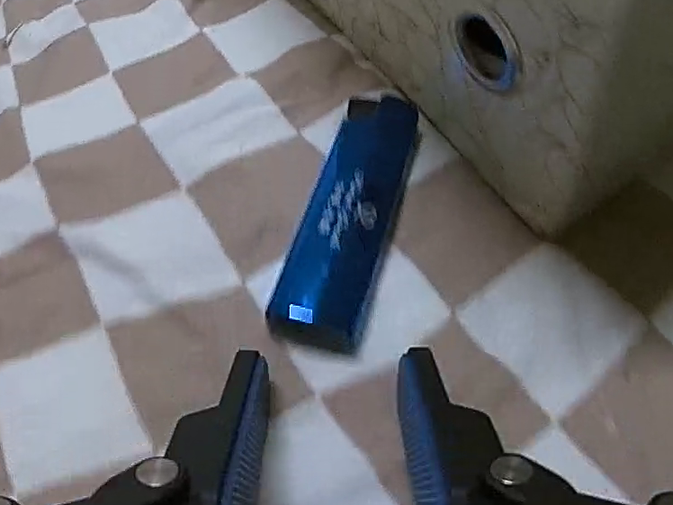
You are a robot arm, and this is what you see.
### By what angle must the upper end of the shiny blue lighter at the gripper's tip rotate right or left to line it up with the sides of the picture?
Turn it left by 19 deg

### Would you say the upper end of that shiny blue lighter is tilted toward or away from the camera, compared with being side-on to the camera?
Away from the camera

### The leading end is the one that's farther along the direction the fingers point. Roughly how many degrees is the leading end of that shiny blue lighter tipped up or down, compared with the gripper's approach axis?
Up by 40 deg

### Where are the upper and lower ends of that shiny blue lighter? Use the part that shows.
<391, 95> and <304, 343>

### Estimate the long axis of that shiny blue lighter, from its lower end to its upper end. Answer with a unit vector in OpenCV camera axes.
(0.28, -0.81, 0.51)

